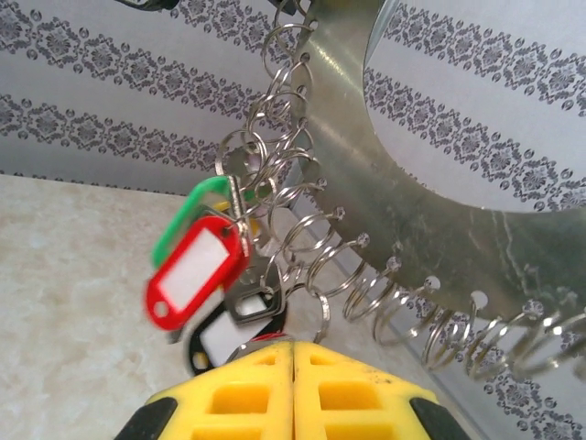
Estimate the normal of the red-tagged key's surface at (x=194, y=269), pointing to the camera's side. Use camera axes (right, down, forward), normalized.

x=-0.28, y=-0.11, z=-0.95

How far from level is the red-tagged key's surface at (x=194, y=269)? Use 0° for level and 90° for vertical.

69°

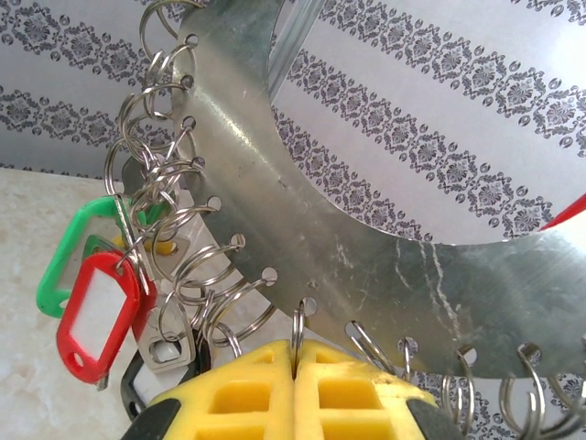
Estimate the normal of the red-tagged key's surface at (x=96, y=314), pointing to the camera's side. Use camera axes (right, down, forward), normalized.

x=-0.30, y=0.12, z=-0.95

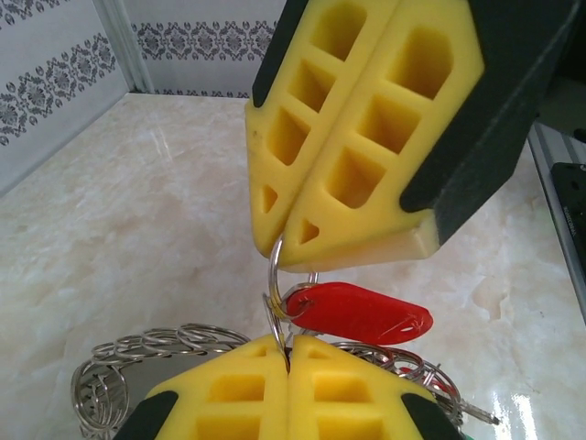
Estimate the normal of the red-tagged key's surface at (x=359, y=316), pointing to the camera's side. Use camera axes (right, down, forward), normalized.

x=0.24, y=0.51, z=-0.83

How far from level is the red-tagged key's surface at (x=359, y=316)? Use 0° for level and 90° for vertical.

79°

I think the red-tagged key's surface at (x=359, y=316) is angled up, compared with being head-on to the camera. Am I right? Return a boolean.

false

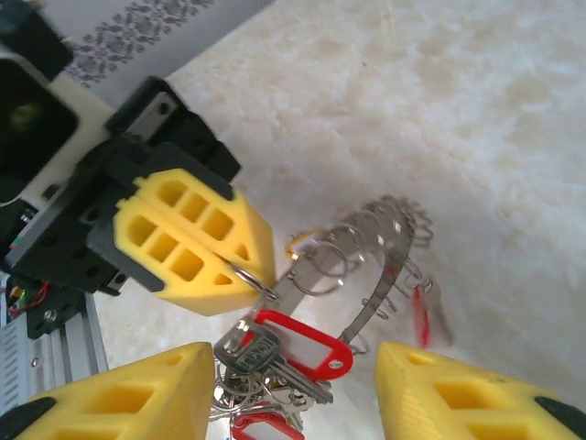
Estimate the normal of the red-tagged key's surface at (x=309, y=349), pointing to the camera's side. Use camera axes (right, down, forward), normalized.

x=-0.05, y=0.39, z=-0.92

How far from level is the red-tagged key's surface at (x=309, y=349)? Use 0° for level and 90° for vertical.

58°

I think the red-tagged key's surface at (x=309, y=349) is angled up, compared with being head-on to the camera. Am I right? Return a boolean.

false

